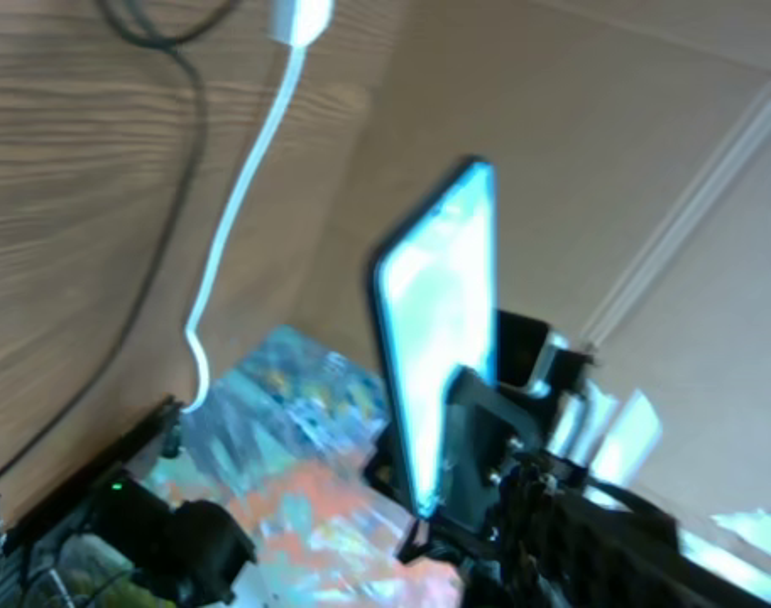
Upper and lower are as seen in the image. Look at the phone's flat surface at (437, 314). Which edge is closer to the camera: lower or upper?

The upper edge.

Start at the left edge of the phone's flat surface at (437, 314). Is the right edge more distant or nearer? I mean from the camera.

More distant.

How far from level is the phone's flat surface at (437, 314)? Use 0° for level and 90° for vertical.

26°.

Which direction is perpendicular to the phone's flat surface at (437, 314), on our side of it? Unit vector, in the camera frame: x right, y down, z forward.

x=0.84, y=0.26, z=-0.47

